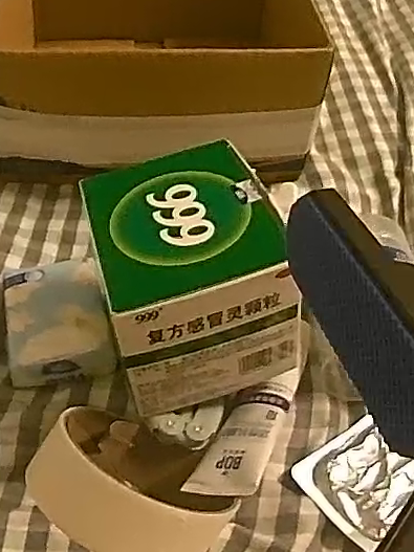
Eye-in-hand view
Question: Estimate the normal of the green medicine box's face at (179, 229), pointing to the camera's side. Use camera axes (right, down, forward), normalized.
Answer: [0.01, -0.62, -0.79]

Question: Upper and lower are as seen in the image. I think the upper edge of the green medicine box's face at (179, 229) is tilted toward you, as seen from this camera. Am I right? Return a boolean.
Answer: False

